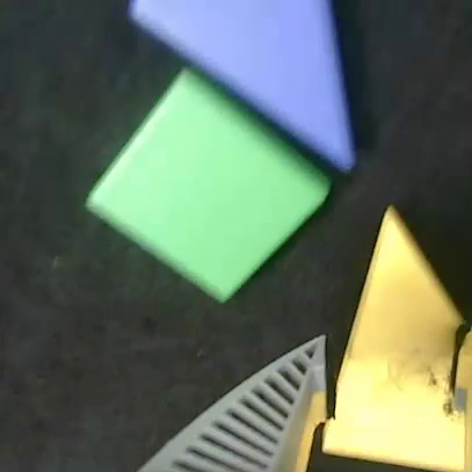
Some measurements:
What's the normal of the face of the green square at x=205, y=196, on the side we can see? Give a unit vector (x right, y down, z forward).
[-0.23, 0.38, -0.90]

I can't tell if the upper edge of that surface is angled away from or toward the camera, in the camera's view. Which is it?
toward

